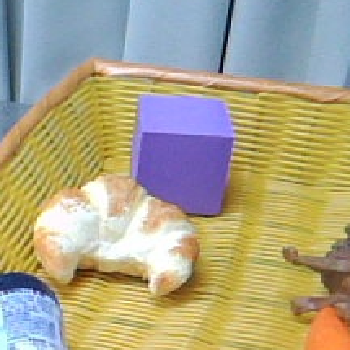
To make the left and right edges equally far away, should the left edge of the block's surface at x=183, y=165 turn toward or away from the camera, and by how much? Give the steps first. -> Normal (right, down, forward): [0.11, 0.50, -0.86]
Result: turn it 8° away from the camera
